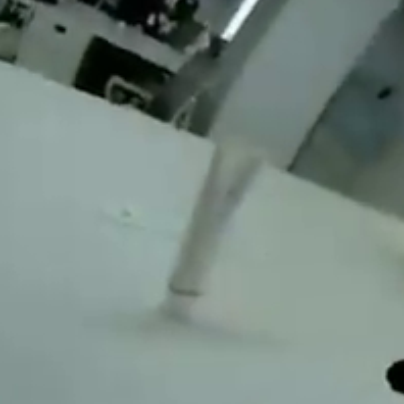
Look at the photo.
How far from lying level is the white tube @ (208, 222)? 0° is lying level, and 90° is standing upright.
89 degrees
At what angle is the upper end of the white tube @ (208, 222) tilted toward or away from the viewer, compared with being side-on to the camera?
toward by 21 degrees
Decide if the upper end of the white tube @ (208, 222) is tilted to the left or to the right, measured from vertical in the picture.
right
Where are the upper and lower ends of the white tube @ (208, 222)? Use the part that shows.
(244, 146) and (180, 300)
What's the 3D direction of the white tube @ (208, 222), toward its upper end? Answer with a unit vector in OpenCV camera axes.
(0.39, -0.87, -0.32)
